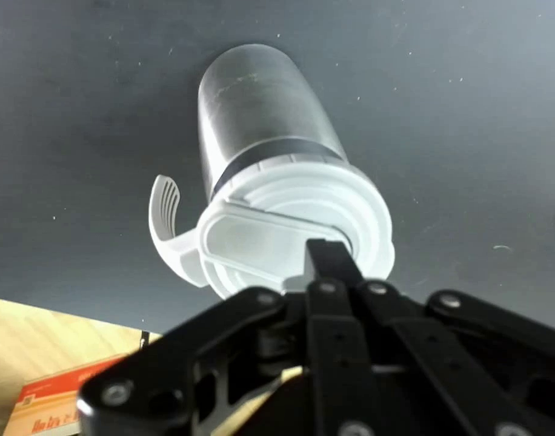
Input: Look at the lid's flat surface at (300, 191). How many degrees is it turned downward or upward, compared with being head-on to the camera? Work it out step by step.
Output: Normal (right, down, forward): [0.11, 0.50, -0.86]
Result: downward by 27°
